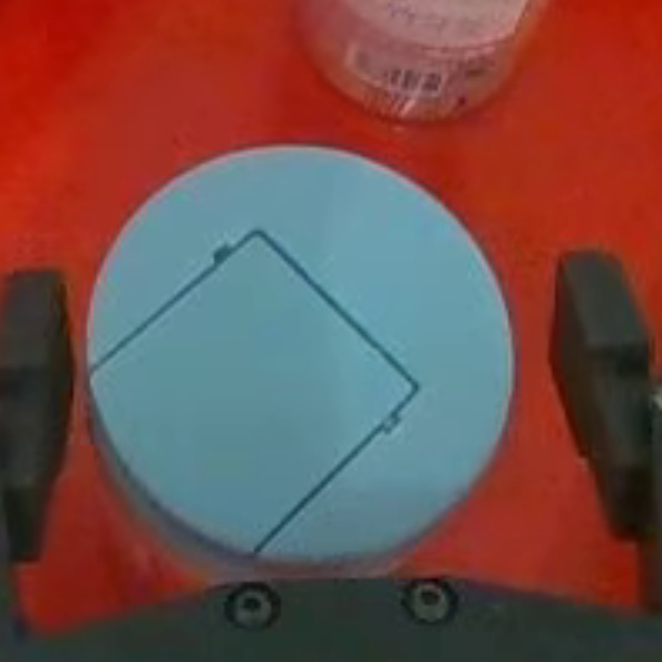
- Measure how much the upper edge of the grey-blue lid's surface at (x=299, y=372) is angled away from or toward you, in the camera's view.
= Away by 16 degrees.
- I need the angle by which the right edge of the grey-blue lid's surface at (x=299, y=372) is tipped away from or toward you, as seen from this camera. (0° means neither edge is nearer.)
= Away by 7 degrees.
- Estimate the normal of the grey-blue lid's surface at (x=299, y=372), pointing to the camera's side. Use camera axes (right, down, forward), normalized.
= [0.13, -0.31, -0.94]
